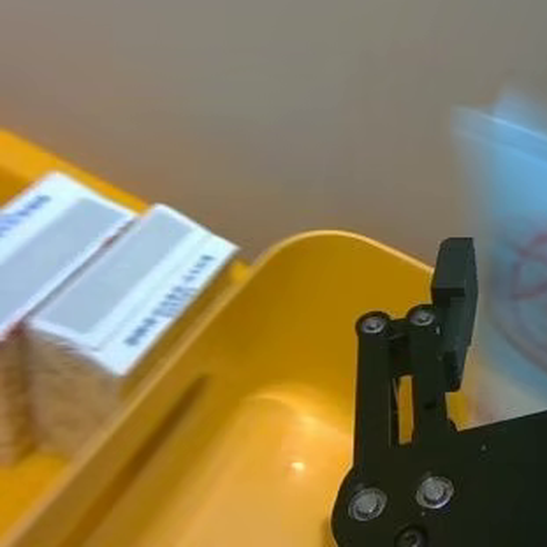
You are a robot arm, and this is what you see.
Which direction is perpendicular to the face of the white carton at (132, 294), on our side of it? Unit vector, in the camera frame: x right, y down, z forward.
[0.13, -0.52, -0.84]
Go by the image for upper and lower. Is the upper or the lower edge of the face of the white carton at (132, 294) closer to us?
Lower
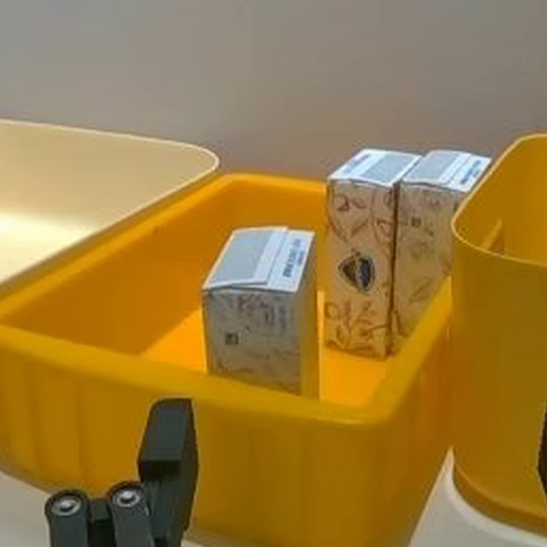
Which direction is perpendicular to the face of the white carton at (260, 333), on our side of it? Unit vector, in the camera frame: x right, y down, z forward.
[-0.20, 0.38, -0.90]
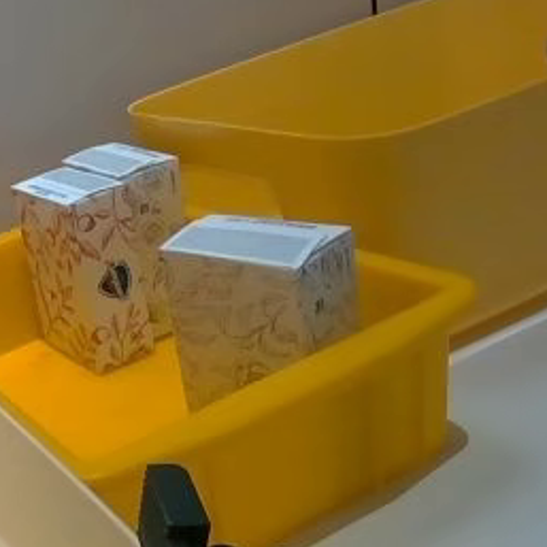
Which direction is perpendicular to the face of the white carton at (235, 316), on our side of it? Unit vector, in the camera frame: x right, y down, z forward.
[-0.54, 0.44, -0.72]
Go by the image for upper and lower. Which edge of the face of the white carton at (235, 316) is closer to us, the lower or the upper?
Upper
